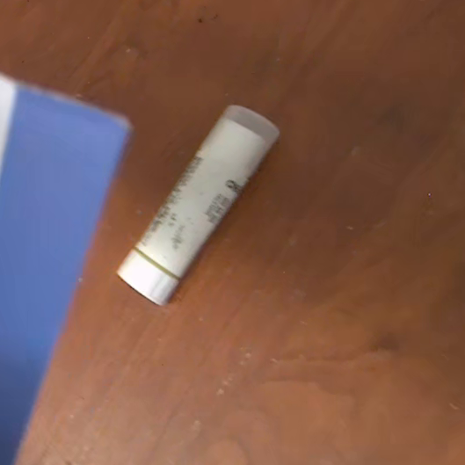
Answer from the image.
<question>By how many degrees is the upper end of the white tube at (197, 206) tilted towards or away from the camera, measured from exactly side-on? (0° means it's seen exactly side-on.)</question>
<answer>4 degrees away</answer>
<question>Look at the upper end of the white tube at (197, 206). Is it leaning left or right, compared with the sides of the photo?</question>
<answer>Right</answer>
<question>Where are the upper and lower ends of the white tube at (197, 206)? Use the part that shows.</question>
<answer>(257, 113) and (140, 293)</answer>
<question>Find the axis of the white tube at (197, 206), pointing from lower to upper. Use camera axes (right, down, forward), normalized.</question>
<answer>x=0.54, y=-0.84, z=0.07</answer>
